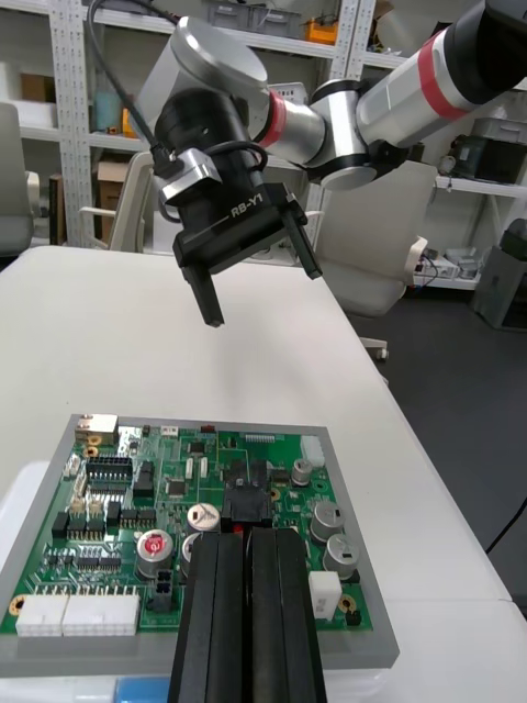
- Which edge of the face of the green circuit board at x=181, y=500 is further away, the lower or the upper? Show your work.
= Normal (right, down, forward): x=0.14, y=-0.86, z=-0.49
Result: Upper.
